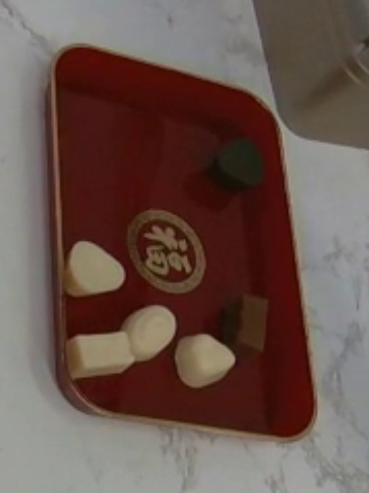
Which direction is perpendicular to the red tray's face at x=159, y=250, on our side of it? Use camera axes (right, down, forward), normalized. [0.60, -0.45, -0.67]
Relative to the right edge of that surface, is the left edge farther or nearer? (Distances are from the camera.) nearer
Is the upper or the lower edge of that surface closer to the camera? lower
